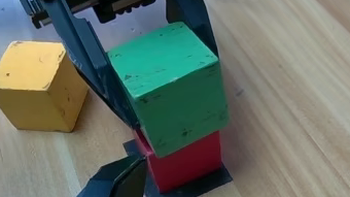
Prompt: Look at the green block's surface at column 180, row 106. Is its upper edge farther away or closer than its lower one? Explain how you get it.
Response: Normal (right, down, forward): [0.40, 0.56, -0.72]
Result: Closer.

